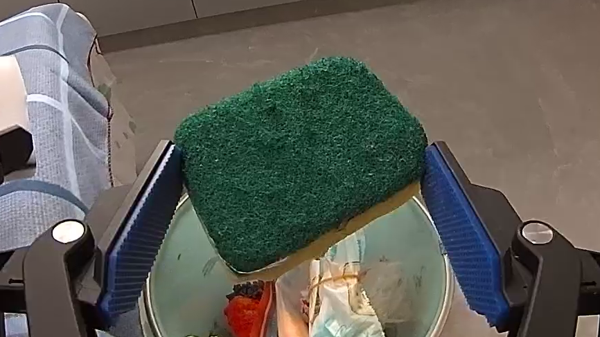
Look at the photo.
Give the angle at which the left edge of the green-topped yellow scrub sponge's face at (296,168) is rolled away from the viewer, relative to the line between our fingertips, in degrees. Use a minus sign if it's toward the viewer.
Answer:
3
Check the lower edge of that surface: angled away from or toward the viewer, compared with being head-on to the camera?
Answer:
toward the viewer
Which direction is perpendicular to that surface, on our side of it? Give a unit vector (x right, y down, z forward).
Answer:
x=-0.05, y=-0.48, z=-0.88
